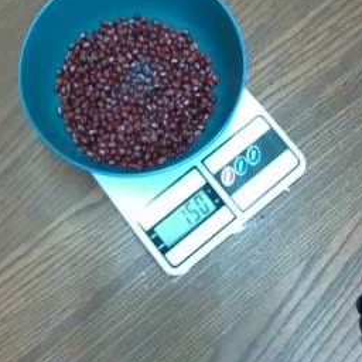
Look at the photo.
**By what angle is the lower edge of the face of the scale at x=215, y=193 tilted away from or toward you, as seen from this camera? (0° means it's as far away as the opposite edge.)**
3° toward

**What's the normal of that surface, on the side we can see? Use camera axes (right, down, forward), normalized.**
x=0.05, y=-0.07, z=-1.00

